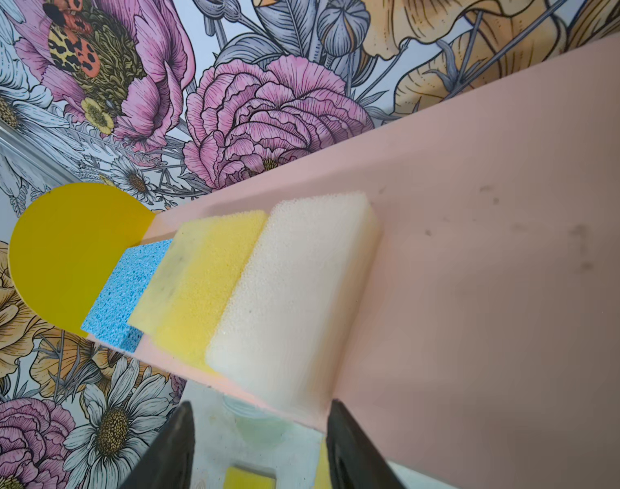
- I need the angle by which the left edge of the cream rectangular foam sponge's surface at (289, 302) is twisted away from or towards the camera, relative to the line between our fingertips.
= away by 32 degrees
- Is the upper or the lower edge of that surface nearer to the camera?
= lower
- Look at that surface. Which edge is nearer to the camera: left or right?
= right
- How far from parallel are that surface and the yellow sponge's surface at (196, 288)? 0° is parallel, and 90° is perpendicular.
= 11 degrees
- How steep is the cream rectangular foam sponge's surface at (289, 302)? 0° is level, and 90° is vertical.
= 9 degrees
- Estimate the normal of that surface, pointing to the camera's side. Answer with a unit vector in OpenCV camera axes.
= x=-0.39, y=-0.50, z=-0.78
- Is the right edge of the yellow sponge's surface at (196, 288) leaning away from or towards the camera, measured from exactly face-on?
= towards
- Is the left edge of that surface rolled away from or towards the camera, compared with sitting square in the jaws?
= away
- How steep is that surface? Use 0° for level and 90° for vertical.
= 2 degrees
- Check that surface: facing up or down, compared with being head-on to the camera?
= up
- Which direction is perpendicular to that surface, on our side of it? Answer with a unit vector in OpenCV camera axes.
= x=-0.52, y=-0.54, z=-0.66
